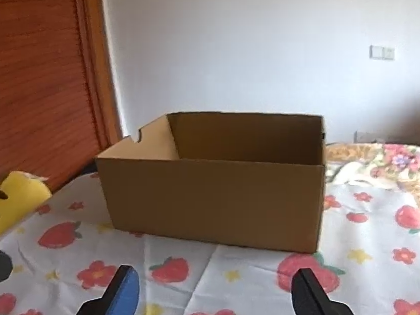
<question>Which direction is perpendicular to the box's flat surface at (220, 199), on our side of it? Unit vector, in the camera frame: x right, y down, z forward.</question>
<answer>x=-0.30, y=0.40, z=-0.86</answer>
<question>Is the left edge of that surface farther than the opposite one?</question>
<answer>yes</answer>
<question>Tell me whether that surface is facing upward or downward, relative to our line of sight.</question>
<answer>down</answer>
